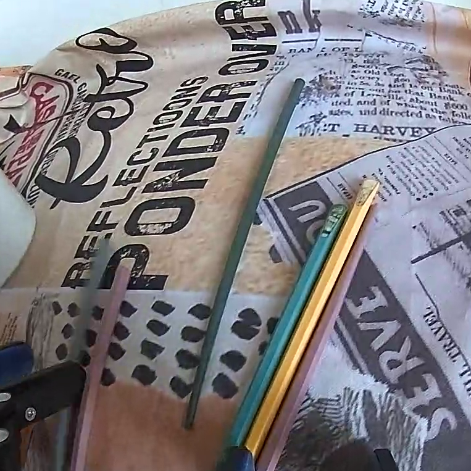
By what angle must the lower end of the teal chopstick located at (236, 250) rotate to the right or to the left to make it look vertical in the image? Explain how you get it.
Ends: lower (187, 428); upper (301, 78)
Result: turn it right by 18 degrees
